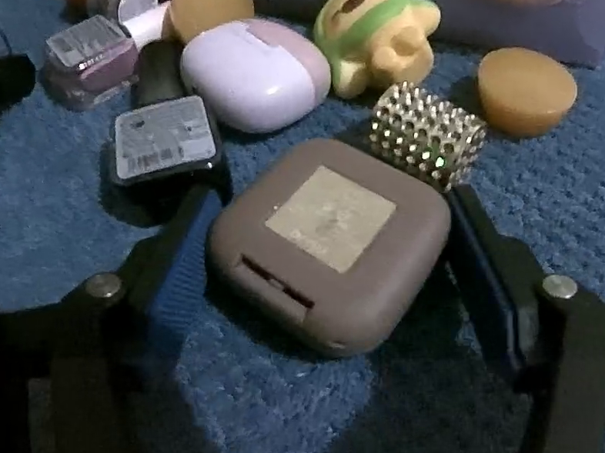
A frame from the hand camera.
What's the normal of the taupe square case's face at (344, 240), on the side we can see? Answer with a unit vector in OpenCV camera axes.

[-0.08, -0.53, -0.84]

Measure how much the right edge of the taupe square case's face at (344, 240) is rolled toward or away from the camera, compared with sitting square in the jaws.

toward by 2 degrees

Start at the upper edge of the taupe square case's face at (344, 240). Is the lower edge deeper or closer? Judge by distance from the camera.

closer

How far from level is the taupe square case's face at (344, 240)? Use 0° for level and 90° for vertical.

3 degrees

